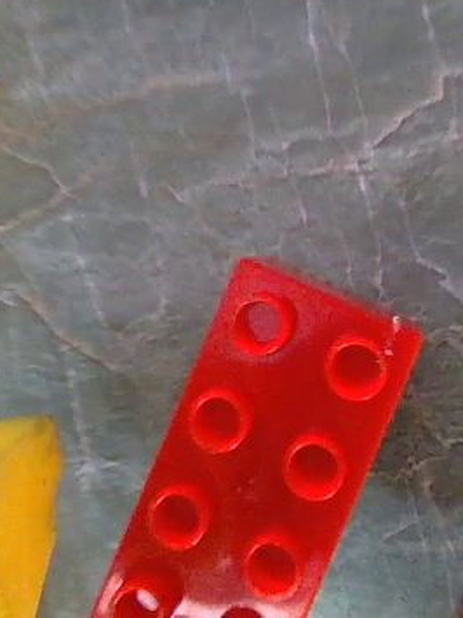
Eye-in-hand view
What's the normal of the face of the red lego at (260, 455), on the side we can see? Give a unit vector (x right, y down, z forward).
x=-0.32, y=0.07, z=-0.94
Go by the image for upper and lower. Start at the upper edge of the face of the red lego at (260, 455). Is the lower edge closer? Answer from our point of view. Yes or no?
no
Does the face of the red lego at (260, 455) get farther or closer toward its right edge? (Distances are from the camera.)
closer
